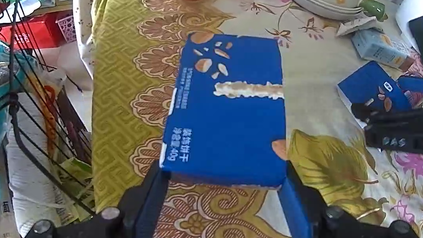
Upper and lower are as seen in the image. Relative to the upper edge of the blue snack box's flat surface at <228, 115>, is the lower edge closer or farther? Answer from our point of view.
closer
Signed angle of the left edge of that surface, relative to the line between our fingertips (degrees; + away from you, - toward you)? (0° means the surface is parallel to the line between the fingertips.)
0
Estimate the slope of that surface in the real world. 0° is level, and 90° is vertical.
8°
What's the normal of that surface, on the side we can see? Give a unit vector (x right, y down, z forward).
[-0.01, -0.49, -0.87]
